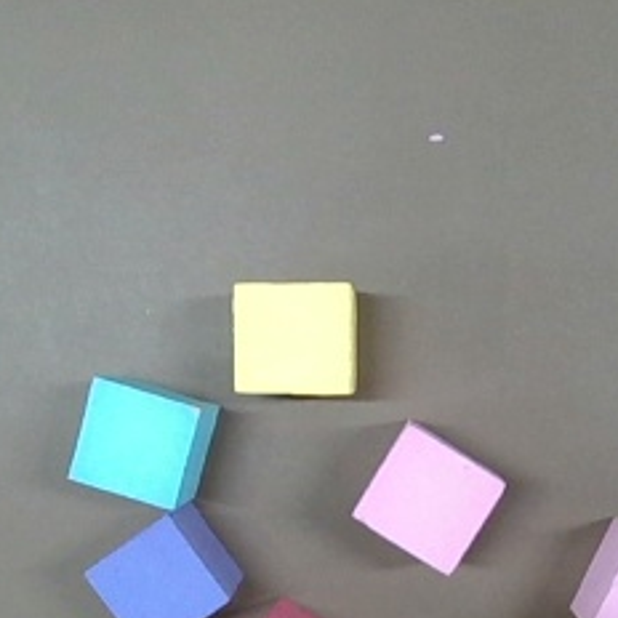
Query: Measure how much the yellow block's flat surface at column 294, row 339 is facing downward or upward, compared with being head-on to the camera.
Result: Upward by 1 degree.
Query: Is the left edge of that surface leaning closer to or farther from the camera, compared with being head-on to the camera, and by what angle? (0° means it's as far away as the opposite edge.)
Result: Farther from the camera by 5 degrees.
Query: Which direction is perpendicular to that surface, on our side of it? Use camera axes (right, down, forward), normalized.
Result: x=-0.08, y=-0.05, z=-1.00
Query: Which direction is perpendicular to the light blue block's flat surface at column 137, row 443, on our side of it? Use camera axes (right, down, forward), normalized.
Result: x=-0.07, y=-0.06, z=-1.00
